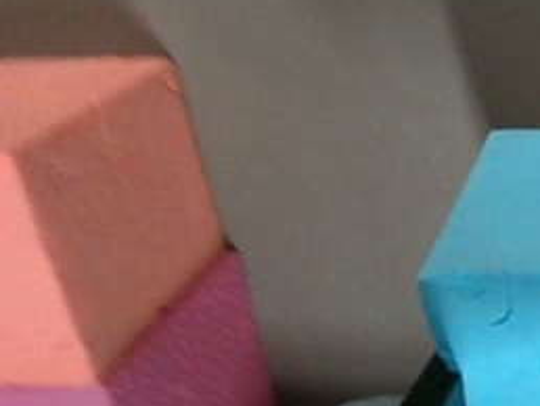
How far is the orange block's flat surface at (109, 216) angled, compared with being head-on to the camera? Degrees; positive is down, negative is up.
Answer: -2
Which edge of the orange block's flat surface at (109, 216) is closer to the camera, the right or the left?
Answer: The left edge
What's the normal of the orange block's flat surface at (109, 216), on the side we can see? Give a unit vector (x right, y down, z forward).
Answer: [0.87, -0.03, -0.50]
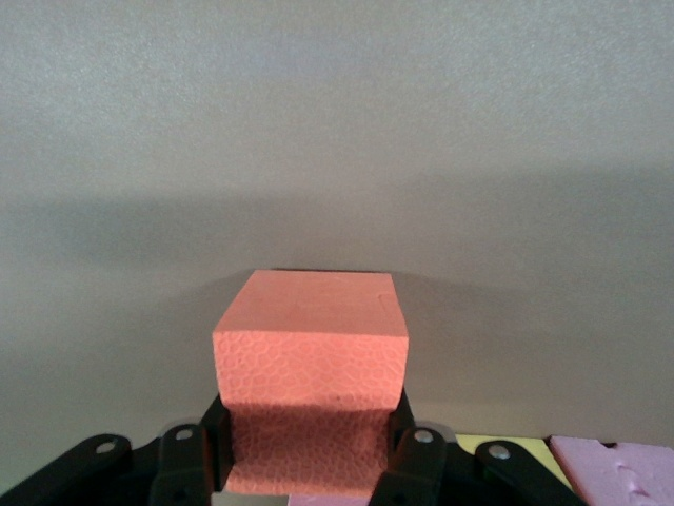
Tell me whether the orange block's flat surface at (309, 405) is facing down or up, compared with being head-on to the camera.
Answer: Down
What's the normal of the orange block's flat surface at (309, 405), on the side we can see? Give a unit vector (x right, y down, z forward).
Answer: [-0.02, 0.27, -0.96]
